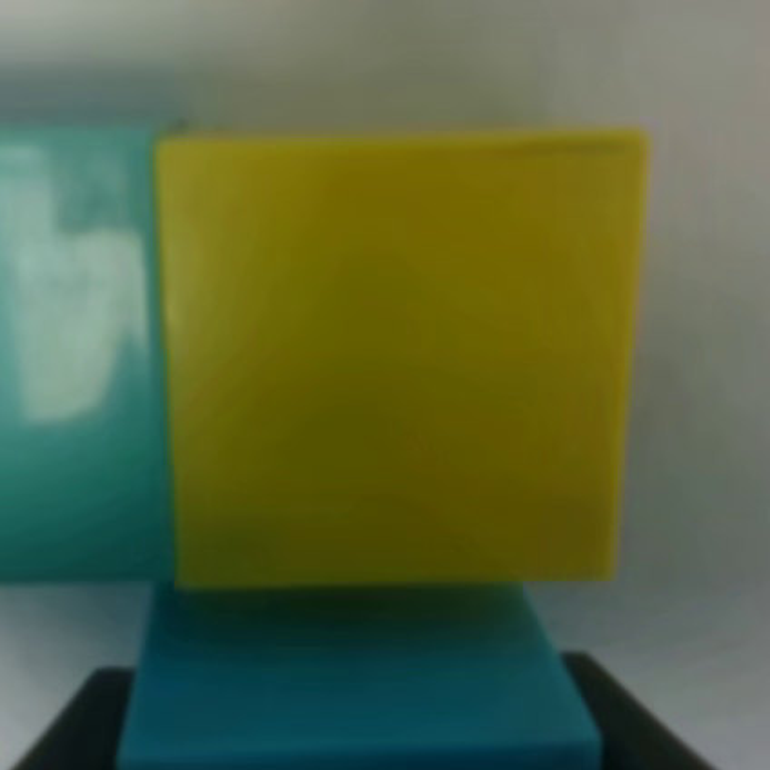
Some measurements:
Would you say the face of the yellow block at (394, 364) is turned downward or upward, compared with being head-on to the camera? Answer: Down.
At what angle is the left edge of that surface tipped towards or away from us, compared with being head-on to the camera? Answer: 6° towards.
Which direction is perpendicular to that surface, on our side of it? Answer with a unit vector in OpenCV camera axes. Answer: x=0.10, y=0.24, z=-0.97
